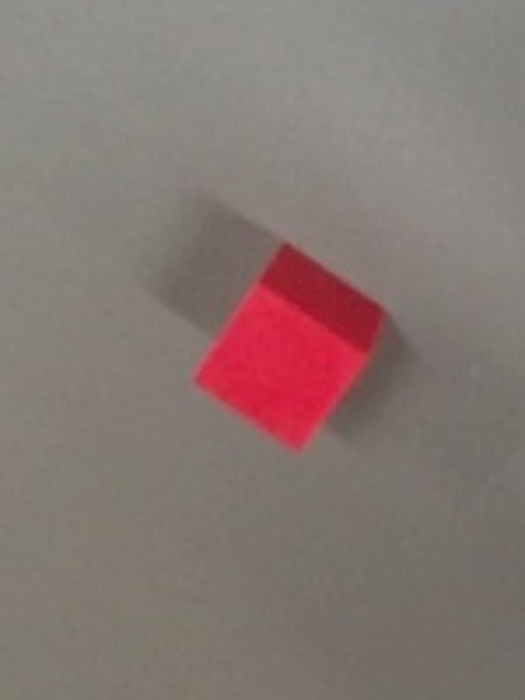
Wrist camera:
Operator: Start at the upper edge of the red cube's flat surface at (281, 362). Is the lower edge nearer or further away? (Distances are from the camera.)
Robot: Further away
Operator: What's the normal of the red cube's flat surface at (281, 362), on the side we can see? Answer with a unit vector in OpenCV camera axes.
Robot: (-0.20, 0.29, -0.94)
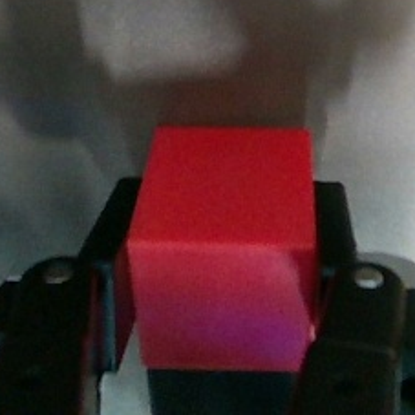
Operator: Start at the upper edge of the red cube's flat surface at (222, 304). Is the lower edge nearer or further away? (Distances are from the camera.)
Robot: Further away
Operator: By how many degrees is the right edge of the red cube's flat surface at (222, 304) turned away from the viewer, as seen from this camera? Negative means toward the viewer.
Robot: -6
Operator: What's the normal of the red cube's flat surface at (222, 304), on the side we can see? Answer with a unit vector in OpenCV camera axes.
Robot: (-0.09, 0.62, -0.78)
